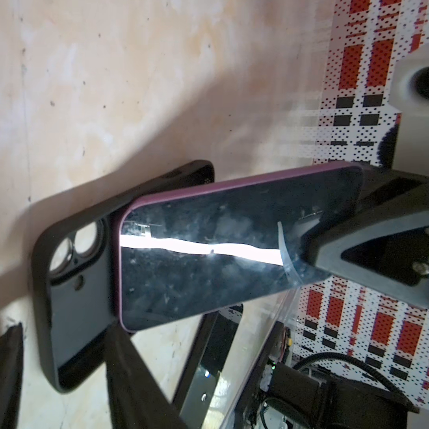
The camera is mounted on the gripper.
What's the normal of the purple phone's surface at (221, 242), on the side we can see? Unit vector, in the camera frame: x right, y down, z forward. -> x=0.64, y=0.34, z=-0.69
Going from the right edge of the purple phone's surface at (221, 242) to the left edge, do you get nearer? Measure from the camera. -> yes
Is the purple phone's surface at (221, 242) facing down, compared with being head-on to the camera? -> yes
